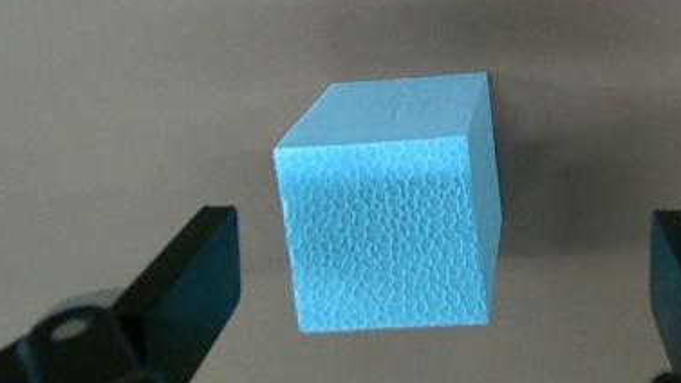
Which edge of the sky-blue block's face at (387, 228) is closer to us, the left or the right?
The right edge
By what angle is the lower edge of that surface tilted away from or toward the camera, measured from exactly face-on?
Away from the camera by 28°
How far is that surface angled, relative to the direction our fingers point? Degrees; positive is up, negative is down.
-2
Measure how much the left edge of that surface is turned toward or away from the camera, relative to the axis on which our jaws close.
Away from the camera by 3°
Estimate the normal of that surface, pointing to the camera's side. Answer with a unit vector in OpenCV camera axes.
[-0.25, 0.42, -0.87]
